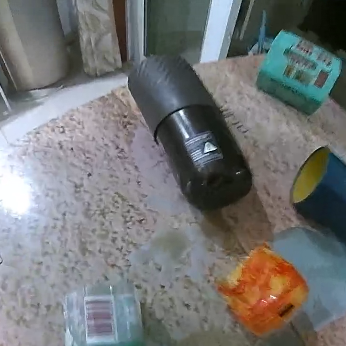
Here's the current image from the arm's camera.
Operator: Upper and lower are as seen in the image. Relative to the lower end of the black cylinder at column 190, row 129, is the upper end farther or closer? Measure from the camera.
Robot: Farther.
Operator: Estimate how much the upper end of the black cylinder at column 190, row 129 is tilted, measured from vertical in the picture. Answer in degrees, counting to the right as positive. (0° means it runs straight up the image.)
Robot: -28
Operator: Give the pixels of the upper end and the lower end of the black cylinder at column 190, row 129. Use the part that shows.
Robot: column 147, row 56 and column 228, row 205
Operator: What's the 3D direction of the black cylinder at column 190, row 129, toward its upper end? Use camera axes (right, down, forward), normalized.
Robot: [-0.35, -0.84, 0.42]
